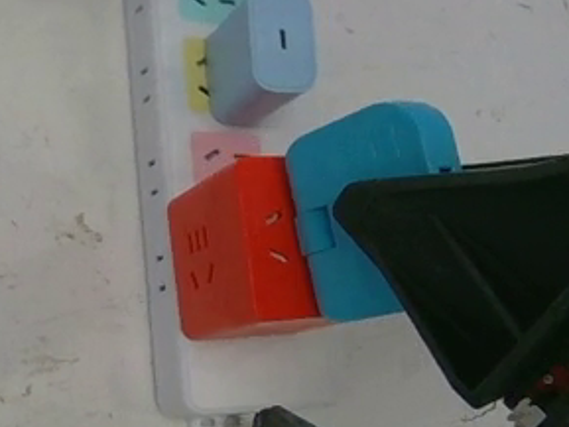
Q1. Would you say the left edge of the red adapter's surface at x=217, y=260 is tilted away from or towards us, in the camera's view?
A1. away

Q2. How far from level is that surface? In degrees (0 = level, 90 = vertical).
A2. 88°

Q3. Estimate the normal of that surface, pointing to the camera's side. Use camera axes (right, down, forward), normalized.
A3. (-0.84, 0.05, -0.54)

